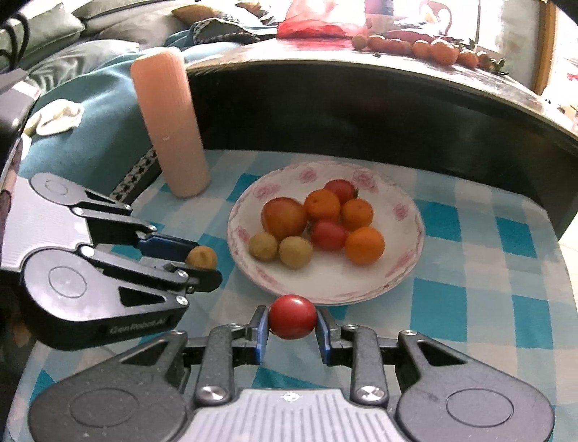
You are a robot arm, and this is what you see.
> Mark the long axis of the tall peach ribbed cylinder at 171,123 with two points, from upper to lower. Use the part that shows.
154,50 and 192,197
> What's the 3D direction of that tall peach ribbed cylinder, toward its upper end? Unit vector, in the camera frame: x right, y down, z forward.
[-0.02, -0.72, -0.70]
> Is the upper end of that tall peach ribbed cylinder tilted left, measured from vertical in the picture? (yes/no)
Yes.
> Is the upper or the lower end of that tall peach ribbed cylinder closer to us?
The upper end.
